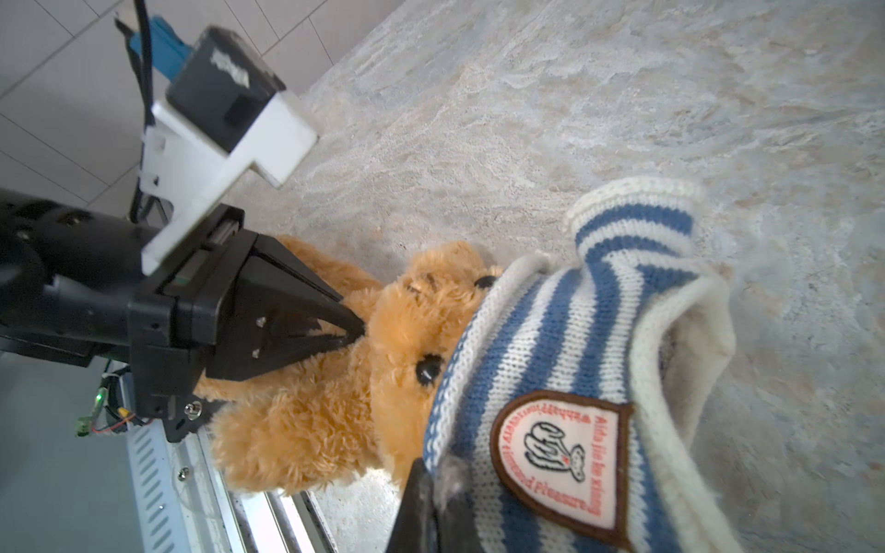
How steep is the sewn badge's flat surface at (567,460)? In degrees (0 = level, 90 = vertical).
10 deg
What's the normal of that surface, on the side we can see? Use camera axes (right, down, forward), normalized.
[-0.09, -0.42, -0.90]
